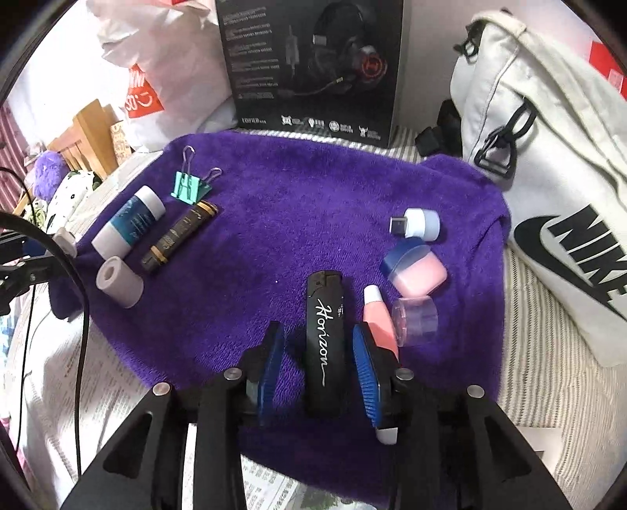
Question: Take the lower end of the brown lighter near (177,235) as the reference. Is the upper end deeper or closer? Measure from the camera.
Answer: Deeper.

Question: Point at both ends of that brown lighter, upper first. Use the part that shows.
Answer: (213,201) and (145,270)

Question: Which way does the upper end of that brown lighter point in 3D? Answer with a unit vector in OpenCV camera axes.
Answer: x=0.55, y=-0.70, z=0.46

